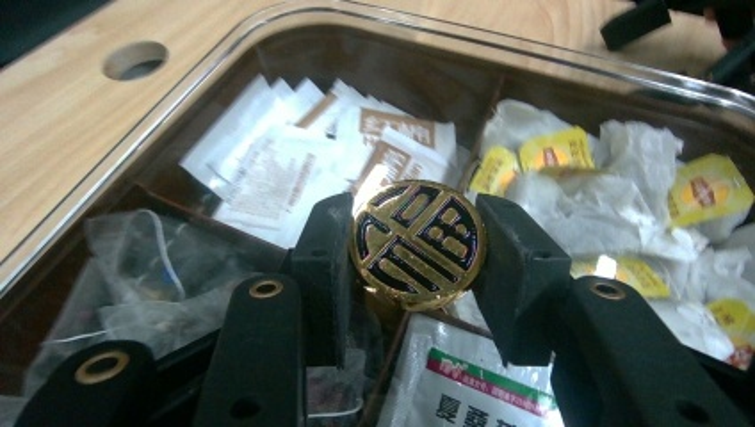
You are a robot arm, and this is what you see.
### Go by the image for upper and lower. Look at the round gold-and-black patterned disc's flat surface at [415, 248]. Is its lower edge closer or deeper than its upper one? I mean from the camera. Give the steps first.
Normal (right, down, forward): (-0.08, -0.36, -0.93)
Result: closer

